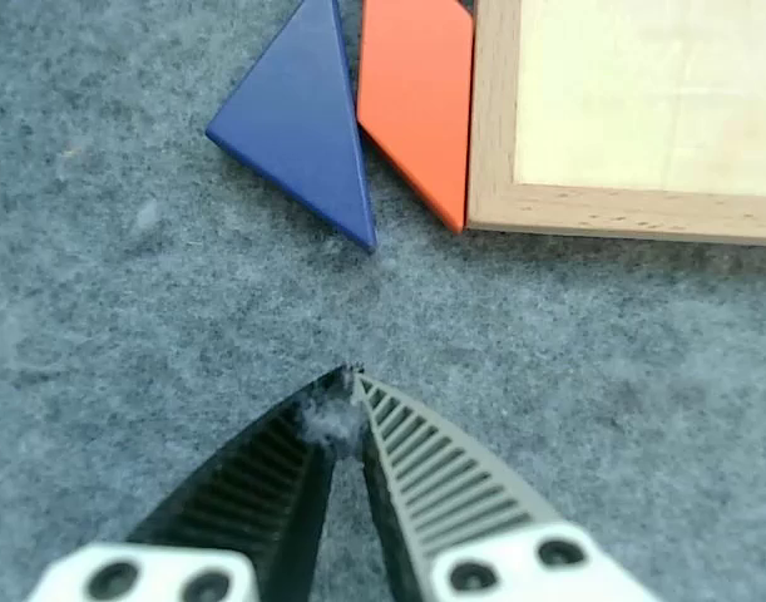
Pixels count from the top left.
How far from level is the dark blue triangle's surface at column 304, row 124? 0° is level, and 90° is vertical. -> 2°
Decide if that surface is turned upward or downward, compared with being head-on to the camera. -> up
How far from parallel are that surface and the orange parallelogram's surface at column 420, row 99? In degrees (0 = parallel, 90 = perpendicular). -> 1°
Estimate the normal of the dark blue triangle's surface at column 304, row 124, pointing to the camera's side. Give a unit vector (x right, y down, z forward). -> [-0.02, -0.09, -1.00]
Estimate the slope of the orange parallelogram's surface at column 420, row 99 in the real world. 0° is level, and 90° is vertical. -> 2°
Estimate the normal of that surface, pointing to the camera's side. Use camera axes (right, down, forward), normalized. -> [-0.01, -0.07, -1.00]
